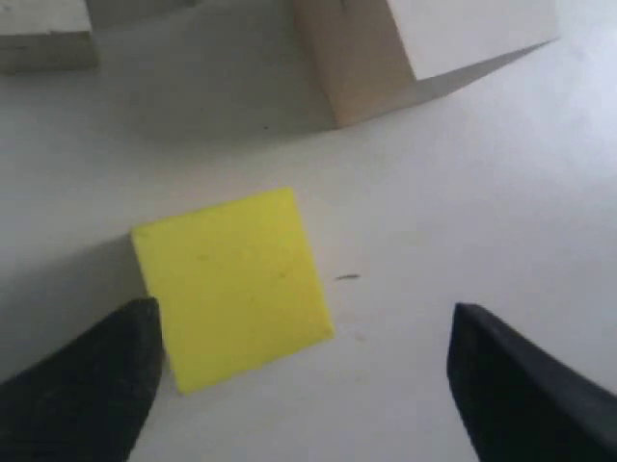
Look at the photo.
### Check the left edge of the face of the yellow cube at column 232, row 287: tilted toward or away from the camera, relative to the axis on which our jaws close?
Toward

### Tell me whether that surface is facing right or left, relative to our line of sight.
Right

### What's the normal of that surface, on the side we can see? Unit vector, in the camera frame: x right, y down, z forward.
(0.30, -0.03, -0.95)

